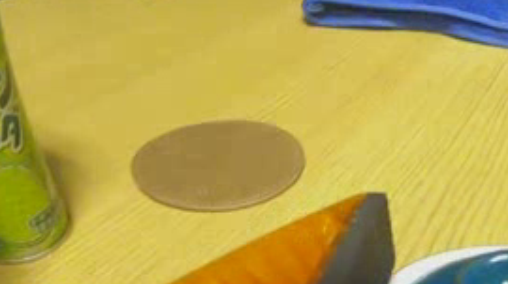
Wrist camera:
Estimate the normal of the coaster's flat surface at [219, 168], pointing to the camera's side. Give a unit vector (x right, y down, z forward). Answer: x=-0.06, y=-0.87, z=-0.49
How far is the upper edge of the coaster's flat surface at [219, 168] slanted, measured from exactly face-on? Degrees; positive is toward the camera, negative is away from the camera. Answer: -58
